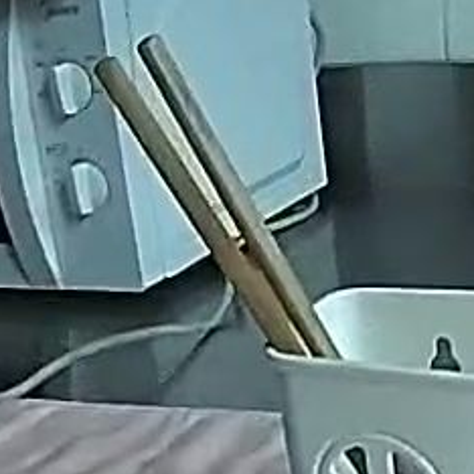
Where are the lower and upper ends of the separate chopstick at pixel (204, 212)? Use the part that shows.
(307, 366) and (102, 59)

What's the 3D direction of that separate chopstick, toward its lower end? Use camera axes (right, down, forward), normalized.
(0.53, 0.79, 0.31)

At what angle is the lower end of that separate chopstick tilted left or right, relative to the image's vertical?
34° right

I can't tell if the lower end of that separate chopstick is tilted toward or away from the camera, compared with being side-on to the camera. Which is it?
Away from the camera

